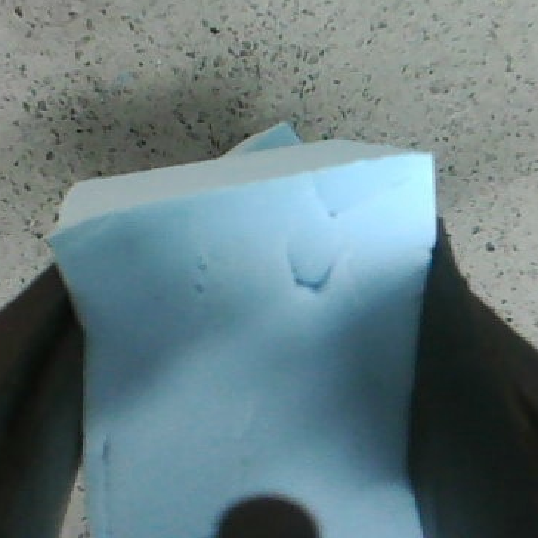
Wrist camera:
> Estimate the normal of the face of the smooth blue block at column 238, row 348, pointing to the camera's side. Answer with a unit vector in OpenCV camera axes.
(0.14, 0.31, -0.94)
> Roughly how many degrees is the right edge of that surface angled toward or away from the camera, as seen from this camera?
6 deg away from the camera
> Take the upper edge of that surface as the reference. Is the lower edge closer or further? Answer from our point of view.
Further
